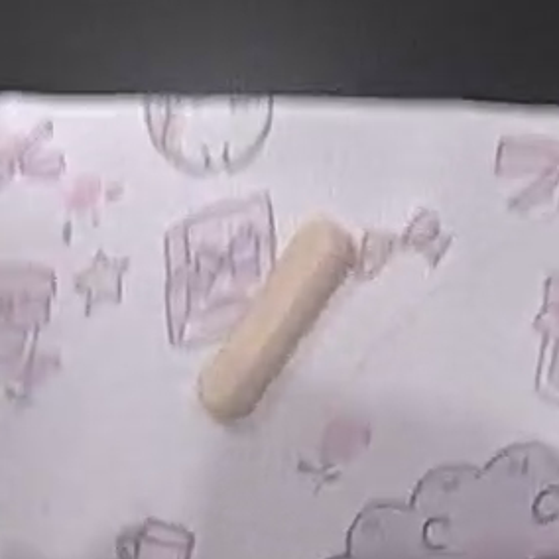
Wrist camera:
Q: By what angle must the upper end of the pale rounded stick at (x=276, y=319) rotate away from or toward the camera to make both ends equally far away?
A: Turn it toward the camera by 4 degrees
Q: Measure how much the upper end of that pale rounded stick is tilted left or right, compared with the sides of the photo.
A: Right by 34 degrees
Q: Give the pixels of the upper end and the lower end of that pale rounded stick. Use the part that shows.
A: (x=341, y=224) and (x=212, y=416)
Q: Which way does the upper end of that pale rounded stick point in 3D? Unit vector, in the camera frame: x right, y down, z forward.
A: [0.56, -0.82, 0.10]
